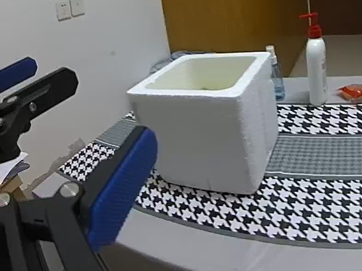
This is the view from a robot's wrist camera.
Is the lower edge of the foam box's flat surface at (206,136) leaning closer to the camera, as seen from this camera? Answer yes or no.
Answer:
no
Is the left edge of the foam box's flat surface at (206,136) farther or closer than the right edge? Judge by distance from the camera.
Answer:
farther
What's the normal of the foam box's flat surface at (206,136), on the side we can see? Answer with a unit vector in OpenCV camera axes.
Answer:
(-0.46, 0.53, -0.71)
